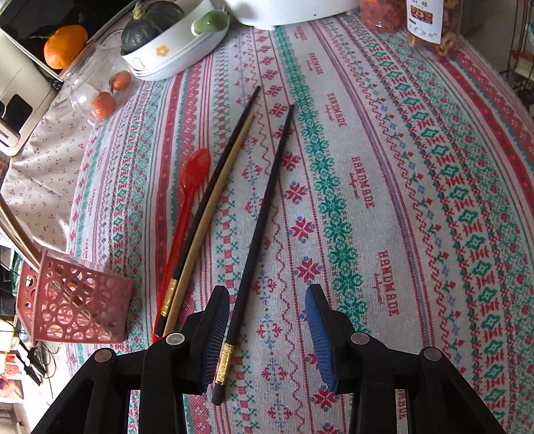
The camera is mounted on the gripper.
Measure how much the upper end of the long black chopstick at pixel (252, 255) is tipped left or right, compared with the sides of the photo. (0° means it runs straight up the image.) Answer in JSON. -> {"direction": "right", "degrees": 14}
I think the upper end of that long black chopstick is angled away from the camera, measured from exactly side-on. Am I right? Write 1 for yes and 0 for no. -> 1
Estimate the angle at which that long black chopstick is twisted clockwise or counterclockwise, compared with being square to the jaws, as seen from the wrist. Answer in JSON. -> {"direction": "clockwise", "degrees": 15}
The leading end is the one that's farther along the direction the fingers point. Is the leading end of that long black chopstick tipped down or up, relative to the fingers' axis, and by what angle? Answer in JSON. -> {"direction": "up", "degrees": 61}
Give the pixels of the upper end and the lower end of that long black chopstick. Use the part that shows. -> (292, 104) and (215, 405)
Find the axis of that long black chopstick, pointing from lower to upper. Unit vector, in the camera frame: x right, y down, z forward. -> [0.24, -0.93, 0.27]
